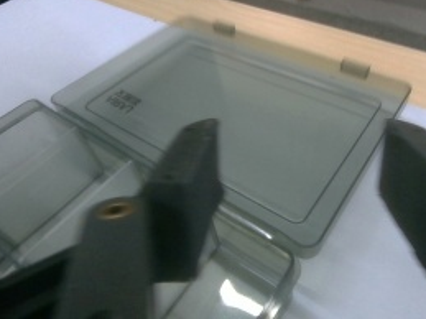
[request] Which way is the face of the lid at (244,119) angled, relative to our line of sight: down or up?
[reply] Up
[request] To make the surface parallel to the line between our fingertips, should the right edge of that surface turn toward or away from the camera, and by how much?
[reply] Turn it away from the camera by 4 degrees
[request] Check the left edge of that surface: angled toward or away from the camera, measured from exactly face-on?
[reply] Away from the camera
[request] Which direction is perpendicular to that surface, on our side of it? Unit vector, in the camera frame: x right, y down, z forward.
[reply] [-0.18, -0.62, -0.77]
